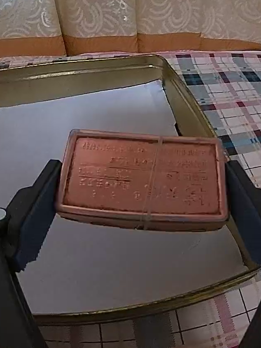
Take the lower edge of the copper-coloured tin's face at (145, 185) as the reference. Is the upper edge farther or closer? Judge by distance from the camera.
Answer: Farther
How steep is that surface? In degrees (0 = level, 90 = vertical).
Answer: 11 deg
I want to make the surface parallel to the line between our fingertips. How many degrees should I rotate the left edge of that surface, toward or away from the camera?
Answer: 0 deg
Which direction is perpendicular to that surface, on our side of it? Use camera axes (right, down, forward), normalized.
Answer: [-0.03, -0.42, -0.91]
